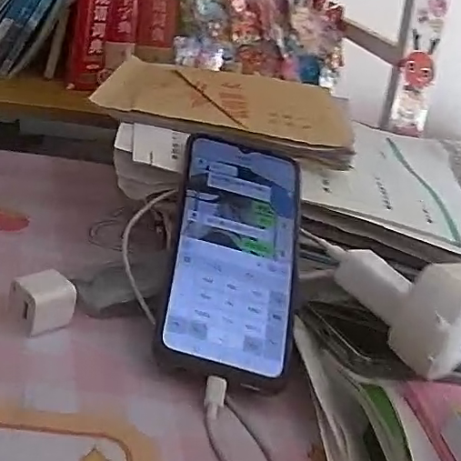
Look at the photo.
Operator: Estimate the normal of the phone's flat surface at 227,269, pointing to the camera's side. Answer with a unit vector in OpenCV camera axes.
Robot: [0.22, -0.57, -0.79]
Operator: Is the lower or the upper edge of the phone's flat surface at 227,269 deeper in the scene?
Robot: The upper edge
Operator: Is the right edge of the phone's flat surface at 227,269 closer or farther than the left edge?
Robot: Farther
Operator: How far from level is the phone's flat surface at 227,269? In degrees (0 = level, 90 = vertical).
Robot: 29 degrees
